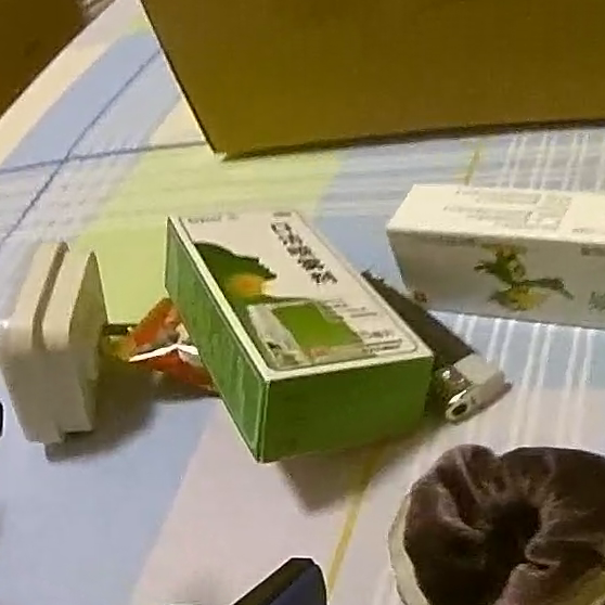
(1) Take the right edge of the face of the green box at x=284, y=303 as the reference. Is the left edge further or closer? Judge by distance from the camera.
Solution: Closer.
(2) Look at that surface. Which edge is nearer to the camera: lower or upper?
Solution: The lower edge.
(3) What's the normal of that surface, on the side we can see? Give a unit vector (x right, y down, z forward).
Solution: [0.10, -0.87, -0.49]
